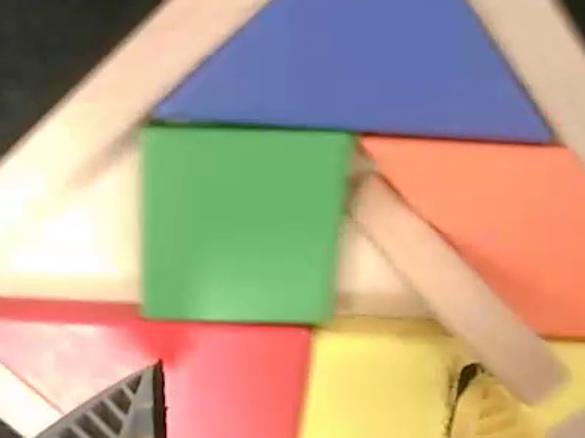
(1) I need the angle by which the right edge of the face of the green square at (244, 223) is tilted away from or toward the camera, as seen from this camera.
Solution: 3 deg away
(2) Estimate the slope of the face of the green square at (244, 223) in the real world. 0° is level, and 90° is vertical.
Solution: 1 deg
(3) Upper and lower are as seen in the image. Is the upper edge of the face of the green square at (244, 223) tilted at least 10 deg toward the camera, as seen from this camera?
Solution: yes
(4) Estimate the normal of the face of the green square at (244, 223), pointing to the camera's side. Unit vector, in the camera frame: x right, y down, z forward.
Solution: x=0.11, y=0.31, z=-0.95
